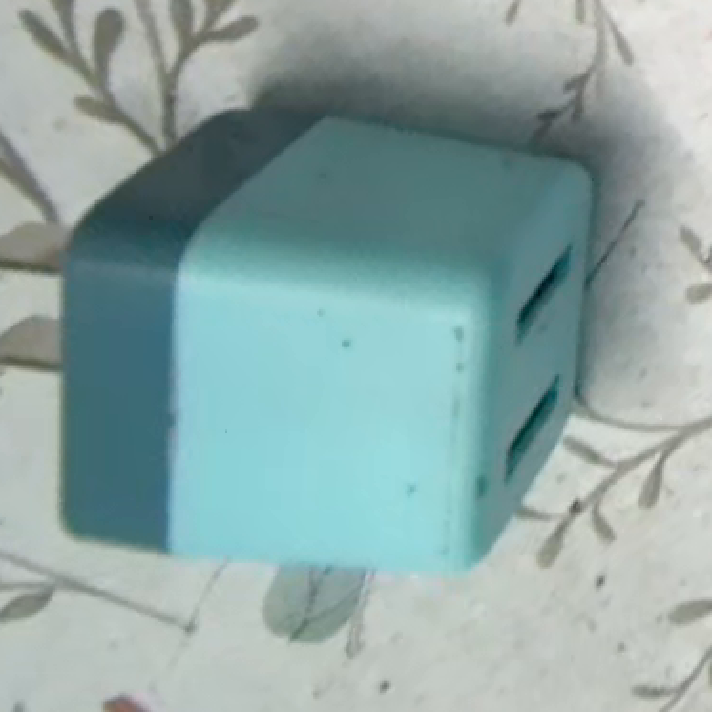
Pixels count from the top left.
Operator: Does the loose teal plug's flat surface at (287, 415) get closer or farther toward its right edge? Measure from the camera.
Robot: Closer.
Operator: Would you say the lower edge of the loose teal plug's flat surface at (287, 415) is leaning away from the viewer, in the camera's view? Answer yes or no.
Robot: Yes.
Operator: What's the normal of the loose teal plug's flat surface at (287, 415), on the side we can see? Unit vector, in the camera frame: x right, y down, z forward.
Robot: [-0.45, 0.58, -0.68]
